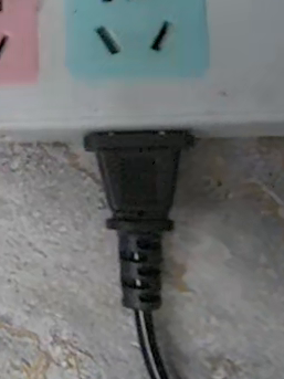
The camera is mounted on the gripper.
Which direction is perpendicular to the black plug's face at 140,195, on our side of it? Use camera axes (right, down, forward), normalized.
(0.05, 0.19, -0.98)
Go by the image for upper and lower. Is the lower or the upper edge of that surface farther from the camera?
the lower edge
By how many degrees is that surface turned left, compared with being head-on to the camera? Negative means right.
-3
